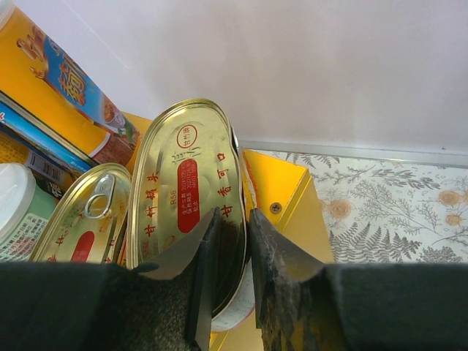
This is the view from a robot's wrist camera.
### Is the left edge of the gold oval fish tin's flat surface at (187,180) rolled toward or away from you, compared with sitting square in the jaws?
Away

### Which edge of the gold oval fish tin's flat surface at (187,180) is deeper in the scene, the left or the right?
Left

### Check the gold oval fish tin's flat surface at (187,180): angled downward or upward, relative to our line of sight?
Up

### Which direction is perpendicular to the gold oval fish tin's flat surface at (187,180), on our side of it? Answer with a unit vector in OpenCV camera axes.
x=-0.38, y=-0.46, z=-0.80

